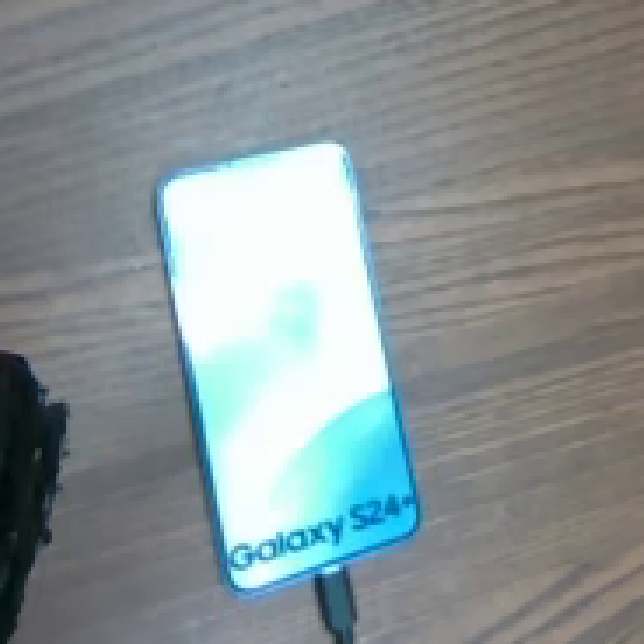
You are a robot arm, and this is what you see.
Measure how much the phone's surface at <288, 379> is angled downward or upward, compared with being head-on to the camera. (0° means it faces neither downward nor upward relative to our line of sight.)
3 degrees downward
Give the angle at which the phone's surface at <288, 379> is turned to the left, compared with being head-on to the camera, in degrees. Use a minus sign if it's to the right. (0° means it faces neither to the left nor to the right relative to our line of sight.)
-8
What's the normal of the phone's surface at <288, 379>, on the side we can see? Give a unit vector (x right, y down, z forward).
[0.17, 0.01, -0.99]
